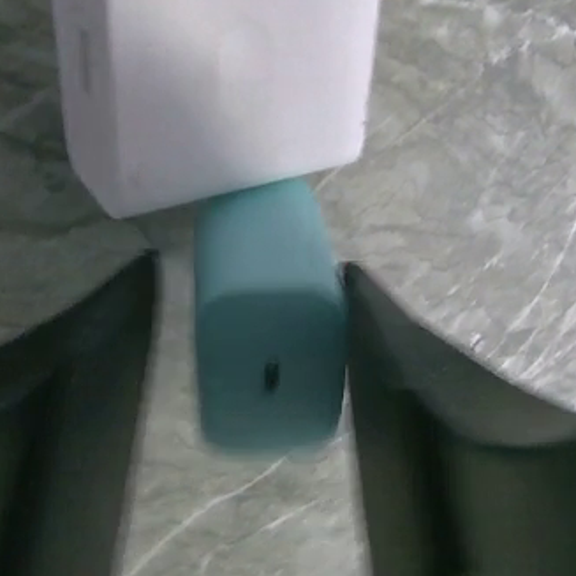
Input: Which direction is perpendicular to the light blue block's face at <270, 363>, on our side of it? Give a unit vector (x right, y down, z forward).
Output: x=0.20, y=0.49, z=-0.85
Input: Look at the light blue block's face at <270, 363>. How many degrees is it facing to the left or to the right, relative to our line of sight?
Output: 13 deg right
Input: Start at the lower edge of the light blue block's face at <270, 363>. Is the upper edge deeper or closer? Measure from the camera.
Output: closer
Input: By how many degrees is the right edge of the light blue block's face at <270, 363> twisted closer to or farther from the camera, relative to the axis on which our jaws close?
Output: 11 deg farther
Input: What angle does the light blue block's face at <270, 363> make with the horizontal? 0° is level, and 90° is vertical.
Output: 22 deg
